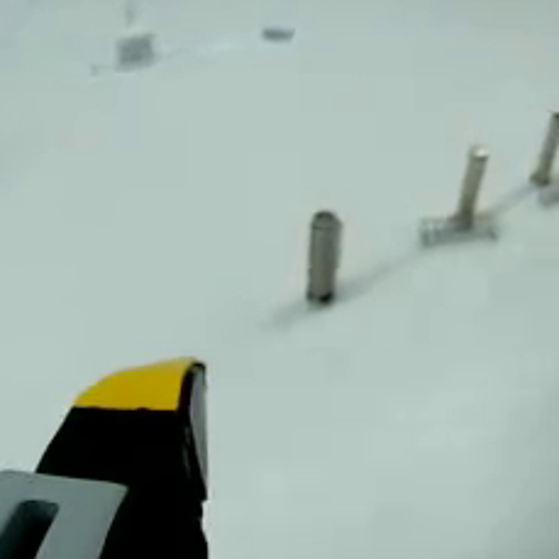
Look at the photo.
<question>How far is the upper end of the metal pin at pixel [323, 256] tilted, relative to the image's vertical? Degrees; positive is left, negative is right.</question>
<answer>-4</answer>
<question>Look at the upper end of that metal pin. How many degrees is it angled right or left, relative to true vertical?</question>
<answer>right by 1°</answer>
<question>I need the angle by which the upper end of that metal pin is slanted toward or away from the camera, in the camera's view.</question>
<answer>toward the camera by 45°</answer>
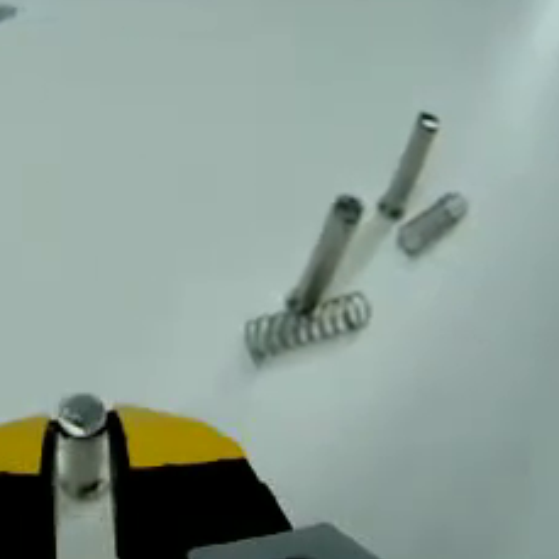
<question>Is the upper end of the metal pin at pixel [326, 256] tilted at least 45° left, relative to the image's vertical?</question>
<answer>no</answer>
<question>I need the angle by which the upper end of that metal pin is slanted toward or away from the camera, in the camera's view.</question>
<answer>toward the camera by 44°</answer>
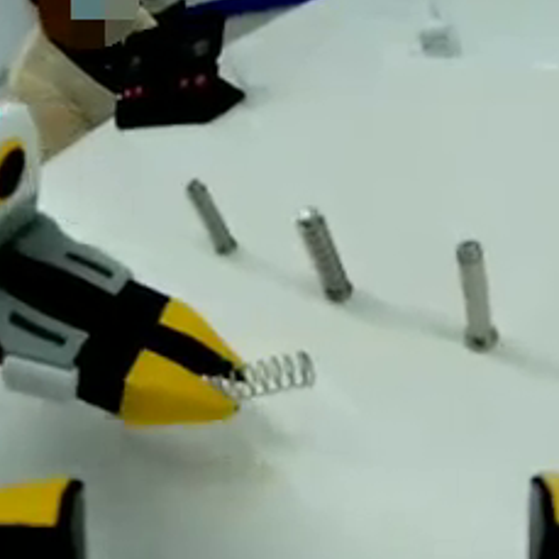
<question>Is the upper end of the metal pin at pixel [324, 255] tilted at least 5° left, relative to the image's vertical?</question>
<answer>yes</answer>
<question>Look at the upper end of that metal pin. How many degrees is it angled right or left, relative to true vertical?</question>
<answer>0°</answer>
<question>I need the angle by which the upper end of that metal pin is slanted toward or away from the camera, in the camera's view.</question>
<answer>toward the camera by 37°</answer>
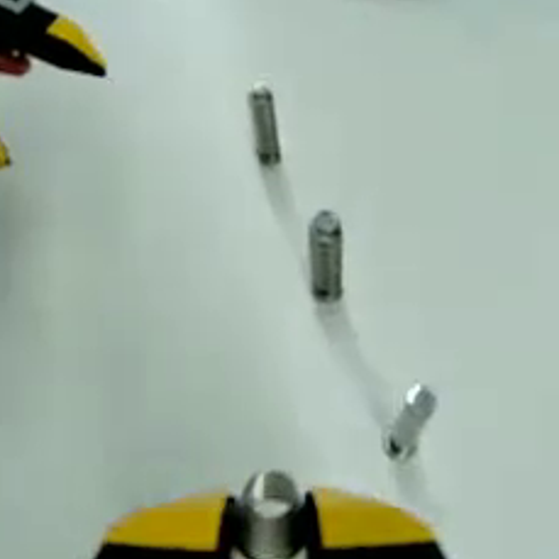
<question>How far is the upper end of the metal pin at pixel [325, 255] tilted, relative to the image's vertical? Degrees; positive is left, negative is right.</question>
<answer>0</answer>
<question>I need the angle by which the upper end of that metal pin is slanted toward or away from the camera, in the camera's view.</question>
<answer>toward the camera by 53°</answer>
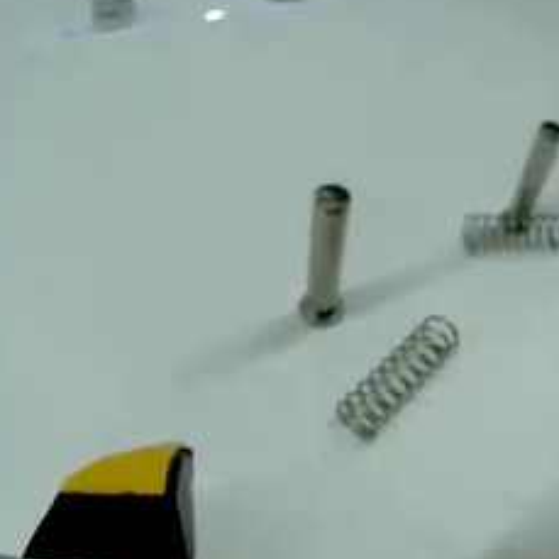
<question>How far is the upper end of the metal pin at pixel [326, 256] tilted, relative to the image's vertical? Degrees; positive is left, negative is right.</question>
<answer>-6</answer>
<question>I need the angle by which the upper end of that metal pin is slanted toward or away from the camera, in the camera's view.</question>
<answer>toward the camera by 48°</answer>
